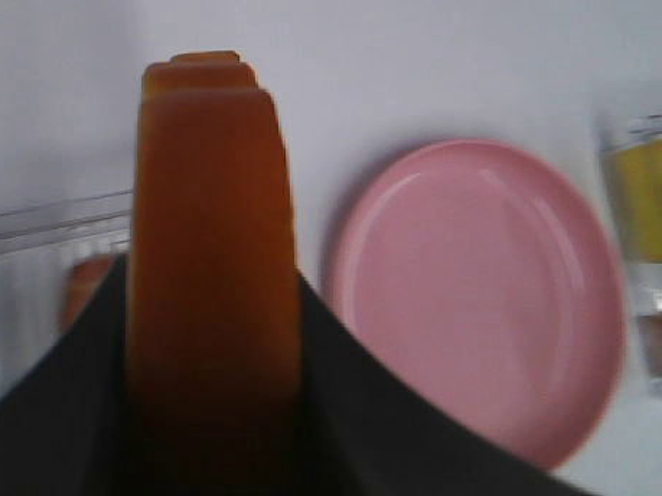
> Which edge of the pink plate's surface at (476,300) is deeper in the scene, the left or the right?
the right edge
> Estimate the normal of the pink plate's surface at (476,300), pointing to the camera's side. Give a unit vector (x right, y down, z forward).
(0.43, -0.03, -0.90)
